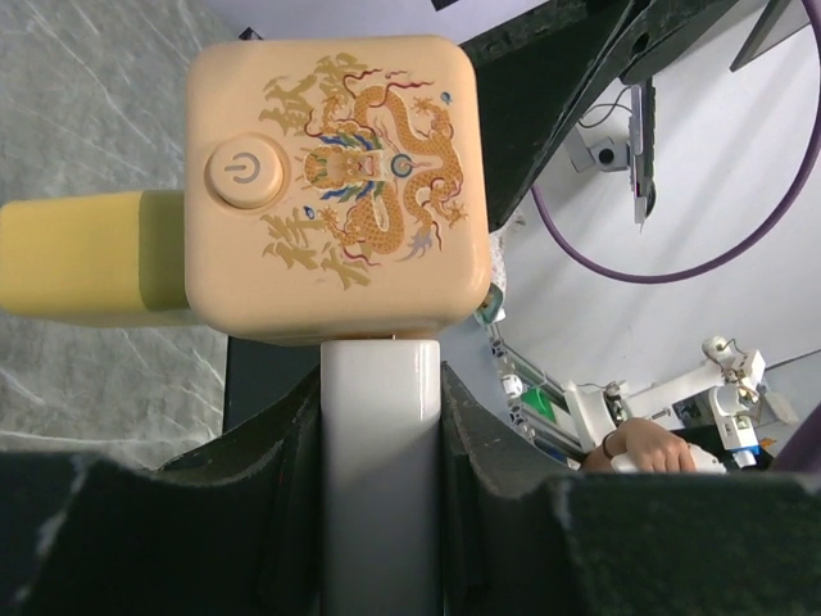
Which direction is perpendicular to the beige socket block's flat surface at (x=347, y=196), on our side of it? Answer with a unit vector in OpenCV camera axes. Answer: (0.03, -0.08, -1.00)
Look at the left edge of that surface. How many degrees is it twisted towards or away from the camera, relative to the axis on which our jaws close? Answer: Towards the camera by 2°.
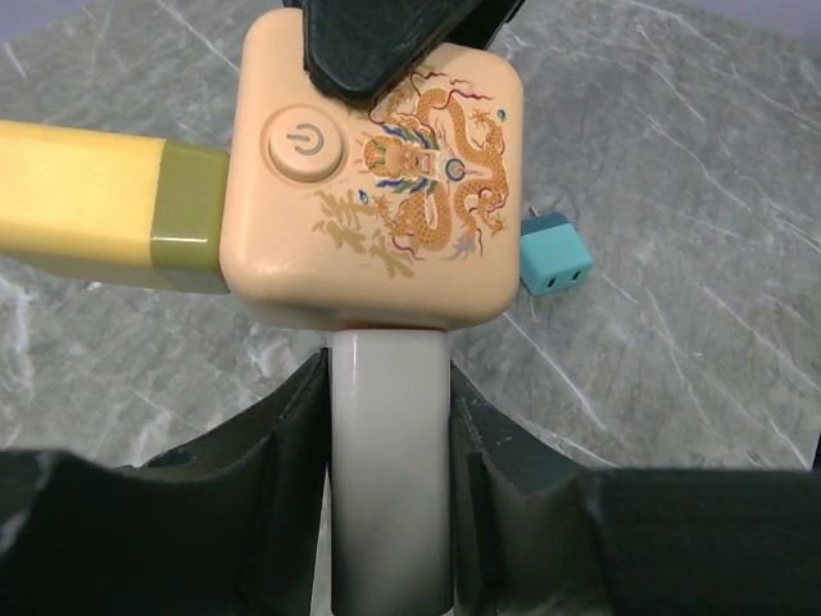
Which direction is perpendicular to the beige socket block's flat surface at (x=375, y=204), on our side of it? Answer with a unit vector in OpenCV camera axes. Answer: (0.17, -0.12, -0.98)
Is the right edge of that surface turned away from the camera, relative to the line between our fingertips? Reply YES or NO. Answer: YES
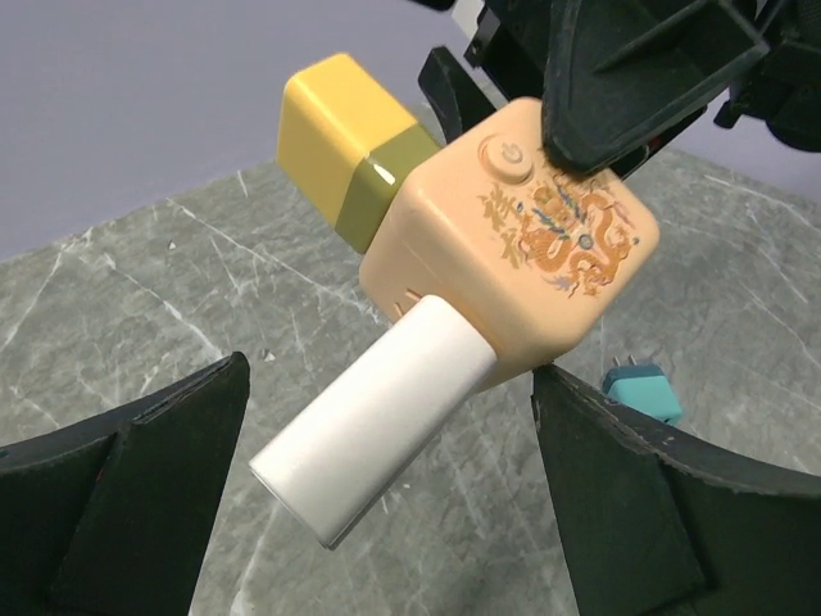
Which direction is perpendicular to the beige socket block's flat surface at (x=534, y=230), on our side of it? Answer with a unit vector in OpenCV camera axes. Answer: (0.29, -0.32, -0.90)
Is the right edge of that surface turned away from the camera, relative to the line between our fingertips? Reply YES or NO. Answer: YES
